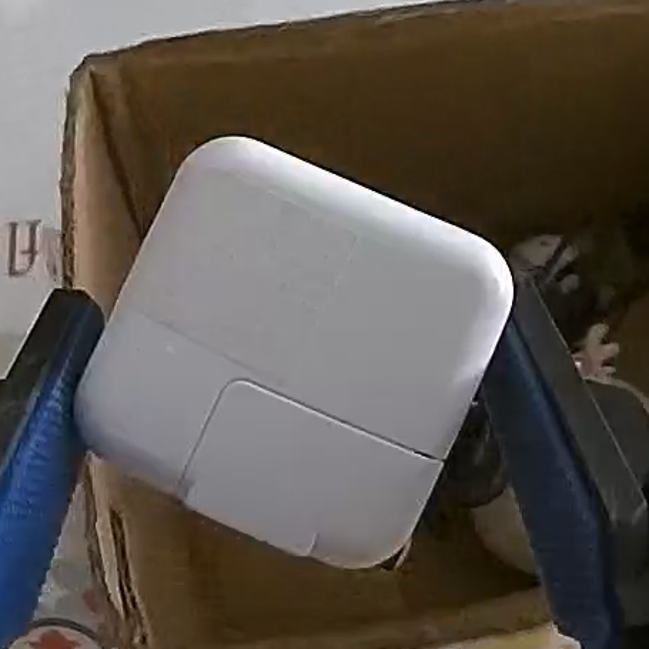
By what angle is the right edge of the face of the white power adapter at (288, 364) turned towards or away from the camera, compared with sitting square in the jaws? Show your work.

Normal (right, down, forward): x=0.02, y=-0.02, z=-1.00
Line between the fingertips: x=1.00, y=0.00, z=0.05
Result: 2° towards the camera

